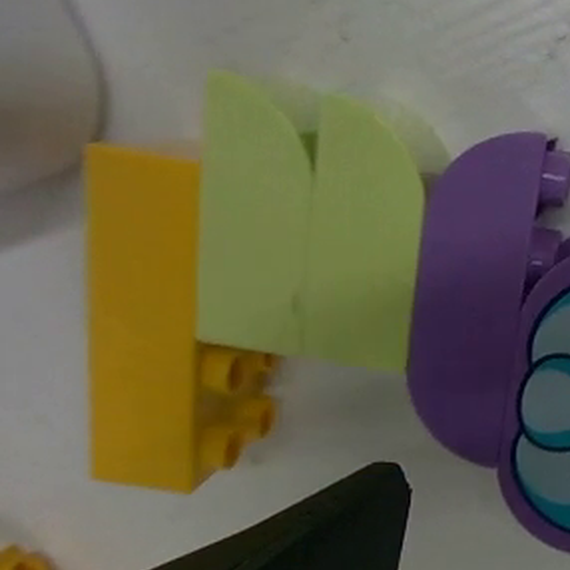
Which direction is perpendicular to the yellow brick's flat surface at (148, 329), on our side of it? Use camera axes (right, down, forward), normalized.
(-0.34, 0.21, -0.92)
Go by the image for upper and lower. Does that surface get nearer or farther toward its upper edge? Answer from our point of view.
Nearer.
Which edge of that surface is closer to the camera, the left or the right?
The right edge.
